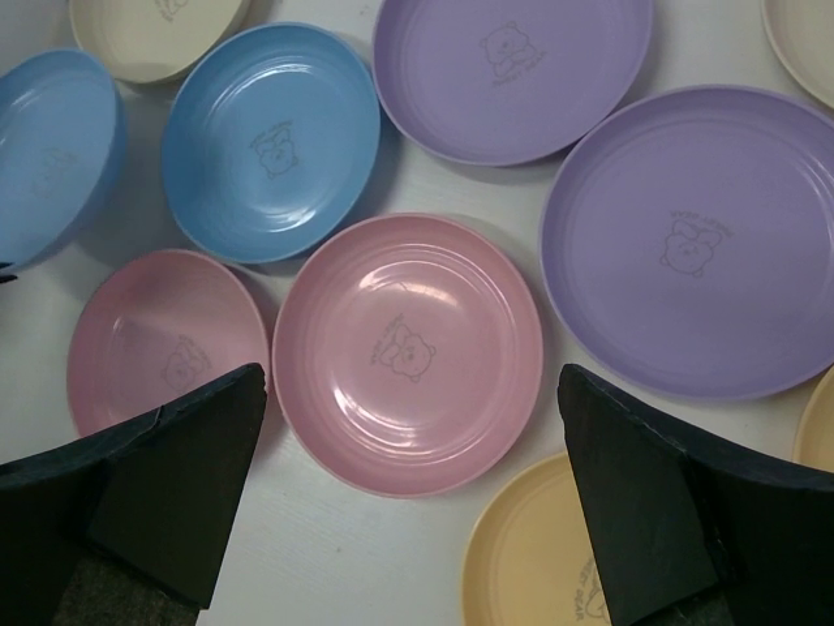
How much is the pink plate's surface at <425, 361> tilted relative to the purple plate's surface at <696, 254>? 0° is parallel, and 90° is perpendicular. 1 deg
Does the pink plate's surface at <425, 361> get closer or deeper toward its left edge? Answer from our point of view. Deeper
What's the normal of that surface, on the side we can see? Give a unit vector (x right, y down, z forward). [-0.29, -0.09, -0.95]
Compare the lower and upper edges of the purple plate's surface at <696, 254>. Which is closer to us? The lower edge
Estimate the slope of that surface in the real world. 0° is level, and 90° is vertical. 1 deg
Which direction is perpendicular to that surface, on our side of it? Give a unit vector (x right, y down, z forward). [-0.28, -0.07, -0.96]
